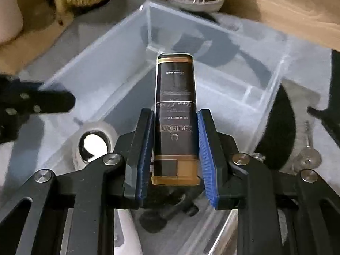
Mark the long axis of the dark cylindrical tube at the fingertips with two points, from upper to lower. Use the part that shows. (174, 53) and (178, 185)
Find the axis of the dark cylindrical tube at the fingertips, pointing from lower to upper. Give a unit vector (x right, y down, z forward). (-0.02, -0.96, 0.28)
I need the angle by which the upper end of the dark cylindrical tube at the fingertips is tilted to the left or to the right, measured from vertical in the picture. 2° to the left
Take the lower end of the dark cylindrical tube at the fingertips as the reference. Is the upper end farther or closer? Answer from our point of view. Farther
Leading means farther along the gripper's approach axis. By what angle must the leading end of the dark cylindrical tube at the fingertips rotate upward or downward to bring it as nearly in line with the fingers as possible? Turn it 42° downward
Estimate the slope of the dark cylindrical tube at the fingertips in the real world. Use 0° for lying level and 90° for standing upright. 13°
